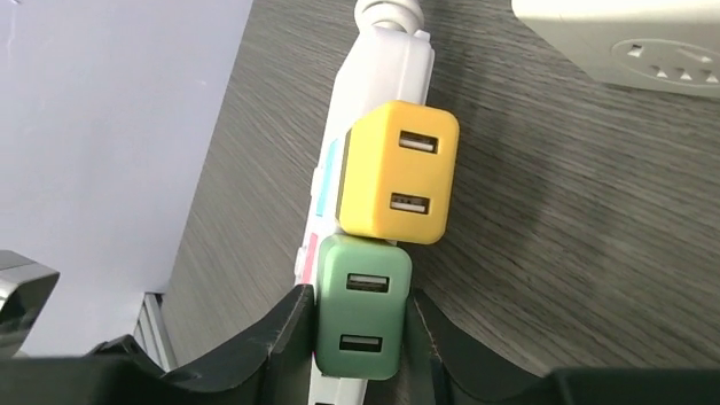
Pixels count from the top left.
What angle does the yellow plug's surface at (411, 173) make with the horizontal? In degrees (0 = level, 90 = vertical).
63 degrees
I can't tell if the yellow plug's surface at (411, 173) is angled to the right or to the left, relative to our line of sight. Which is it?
right
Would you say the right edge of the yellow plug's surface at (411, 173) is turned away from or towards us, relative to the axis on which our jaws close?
away
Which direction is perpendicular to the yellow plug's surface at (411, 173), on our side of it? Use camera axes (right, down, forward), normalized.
[0.18, 0.01, -0.98]
